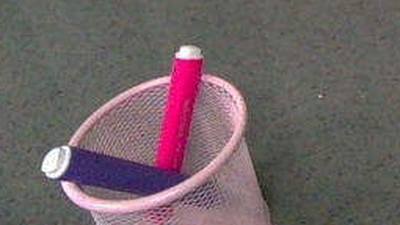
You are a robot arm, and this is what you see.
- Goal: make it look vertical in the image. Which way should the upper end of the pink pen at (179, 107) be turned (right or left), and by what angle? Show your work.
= Ends: upper (191, 46); lower (167, 172)
Result: Turn it left by 11°
